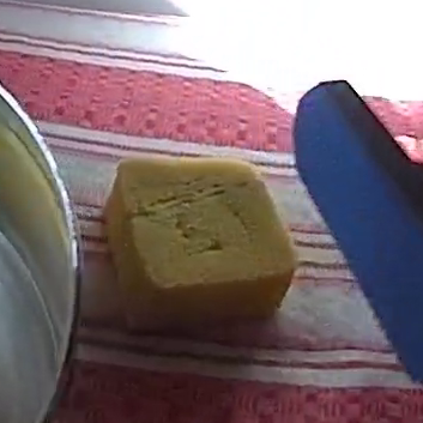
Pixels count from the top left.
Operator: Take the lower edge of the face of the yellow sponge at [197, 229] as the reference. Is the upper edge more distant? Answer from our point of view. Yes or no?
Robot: yes
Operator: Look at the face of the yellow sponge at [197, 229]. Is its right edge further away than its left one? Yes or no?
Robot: yes
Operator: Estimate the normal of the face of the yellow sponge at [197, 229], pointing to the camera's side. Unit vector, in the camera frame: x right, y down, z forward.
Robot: (0.18, -0.72, -0.67)
